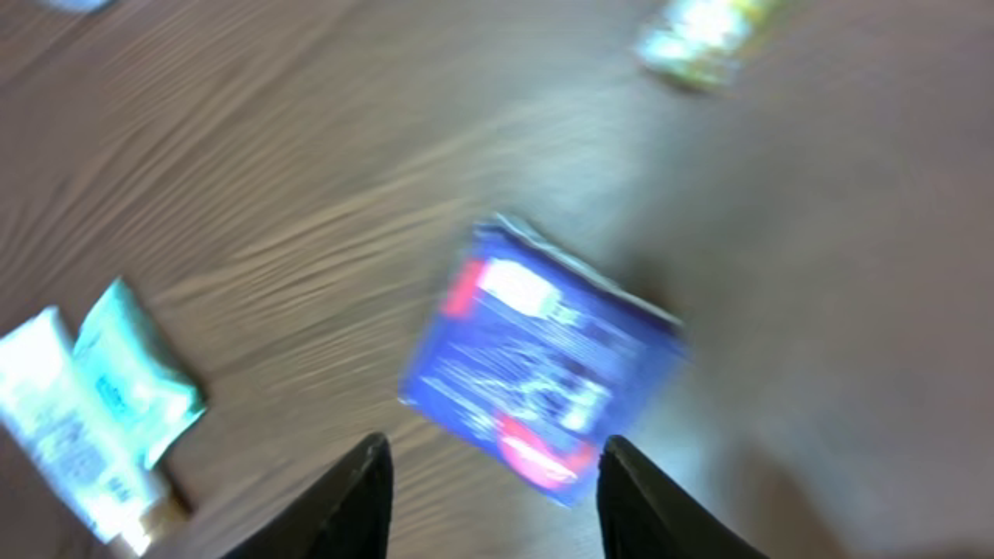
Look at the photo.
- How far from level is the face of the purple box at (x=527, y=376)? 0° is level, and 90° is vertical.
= 1°.
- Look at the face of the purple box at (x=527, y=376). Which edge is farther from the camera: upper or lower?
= Lower.
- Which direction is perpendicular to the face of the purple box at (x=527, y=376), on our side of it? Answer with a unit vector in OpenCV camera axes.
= [-0.22, 0.16, -0.96]
